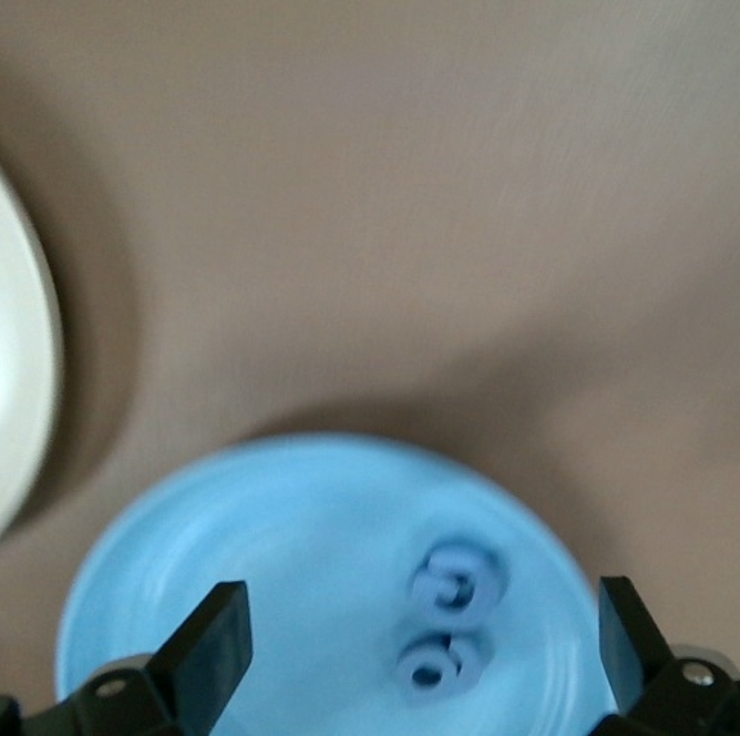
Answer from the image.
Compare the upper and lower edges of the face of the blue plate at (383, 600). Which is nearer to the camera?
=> The upper edge
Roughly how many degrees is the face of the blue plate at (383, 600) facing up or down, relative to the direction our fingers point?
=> 4 degrees down
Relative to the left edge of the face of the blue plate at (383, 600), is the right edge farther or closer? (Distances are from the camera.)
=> Closer
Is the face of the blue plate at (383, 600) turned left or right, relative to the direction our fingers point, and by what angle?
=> 3 degrees left
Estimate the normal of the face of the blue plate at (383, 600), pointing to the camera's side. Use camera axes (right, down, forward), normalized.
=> [-0.21, 0.18, -0.96]
